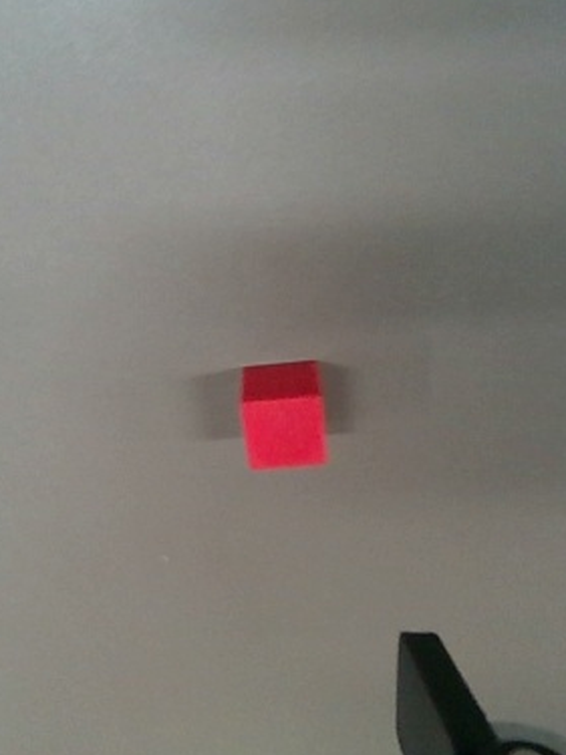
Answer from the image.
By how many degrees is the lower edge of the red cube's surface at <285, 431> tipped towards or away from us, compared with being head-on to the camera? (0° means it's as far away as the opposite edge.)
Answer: Away by 27°.
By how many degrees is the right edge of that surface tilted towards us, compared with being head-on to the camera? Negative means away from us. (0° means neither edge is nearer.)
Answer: 2
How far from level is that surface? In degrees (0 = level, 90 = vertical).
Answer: 4°.
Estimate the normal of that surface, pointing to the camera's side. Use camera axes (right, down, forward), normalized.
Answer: (-0.03, 0.39, -0.92)
